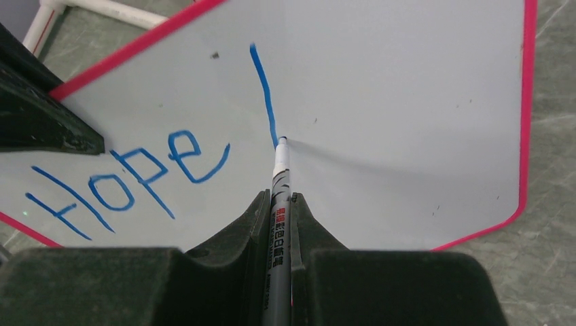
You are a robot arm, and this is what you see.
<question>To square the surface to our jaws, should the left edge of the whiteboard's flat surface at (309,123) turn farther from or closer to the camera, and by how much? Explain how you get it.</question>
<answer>Normal (right, down, forward): x=0.09, y=0.57, z=-0.82
Line between the fingertips: x=1.00, y=0.00, z=-0.02
Result: turn it farther from the camera by 7 degrees</answer>
